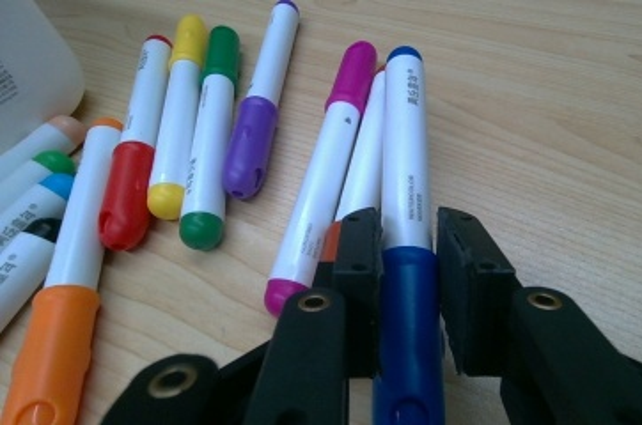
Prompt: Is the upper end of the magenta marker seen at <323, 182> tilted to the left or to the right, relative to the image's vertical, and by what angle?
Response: to the right by 18°

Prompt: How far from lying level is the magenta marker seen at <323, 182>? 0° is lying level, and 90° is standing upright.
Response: 2°

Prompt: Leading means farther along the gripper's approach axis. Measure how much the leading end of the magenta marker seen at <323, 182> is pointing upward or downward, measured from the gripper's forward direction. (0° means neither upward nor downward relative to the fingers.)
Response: upward by 43°

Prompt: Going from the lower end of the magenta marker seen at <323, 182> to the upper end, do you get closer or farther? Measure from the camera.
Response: farther

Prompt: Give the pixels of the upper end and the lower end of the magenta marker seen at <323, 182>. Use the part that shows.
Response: <370, 43> and <278, 317>

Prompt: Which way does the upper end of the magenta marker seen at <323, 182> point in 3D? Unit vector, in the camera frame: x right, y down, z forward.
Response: [0.27, -0.85, 0.46]

